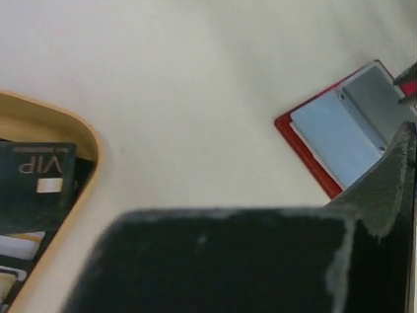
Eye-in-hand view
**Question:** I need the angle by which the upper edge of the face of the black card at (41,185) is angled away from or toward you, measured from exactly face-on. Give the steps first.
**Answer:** Normal (right, down, forward): [0.23, -0.10, -0.97]
Result: away from me by 4 degrees

